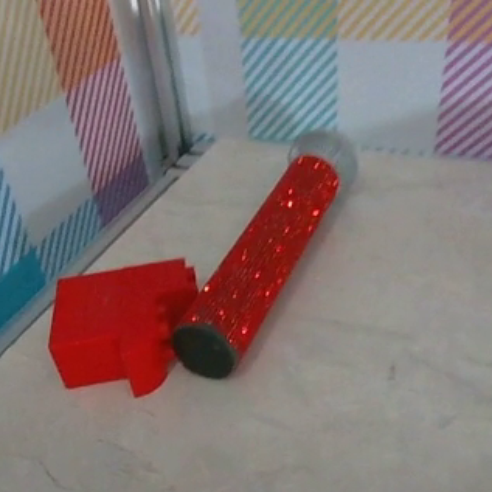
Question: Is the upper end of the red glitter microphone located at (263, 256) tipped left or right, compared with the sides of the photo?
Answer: Right.

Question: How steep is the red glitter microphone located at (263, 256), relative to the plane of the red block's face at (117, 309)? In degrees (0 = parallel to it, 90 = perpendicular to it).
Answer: 1°.

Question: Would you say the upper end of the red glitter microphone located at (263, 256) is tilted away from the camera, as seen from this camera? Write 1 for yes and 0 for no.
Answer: 1

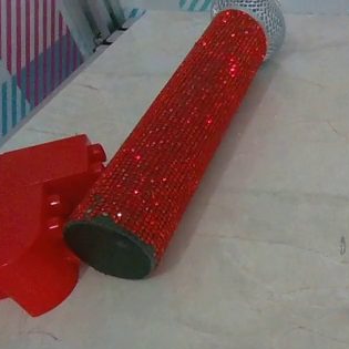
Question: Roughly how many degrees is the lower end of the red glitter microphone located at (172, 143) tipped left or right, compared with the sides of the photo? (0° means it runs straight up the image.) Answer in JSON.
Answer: {"direction": "left", "degrees": 30}

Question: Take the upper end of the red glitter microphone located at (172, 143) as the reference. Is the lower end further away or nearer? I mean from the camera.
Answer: Nearer.

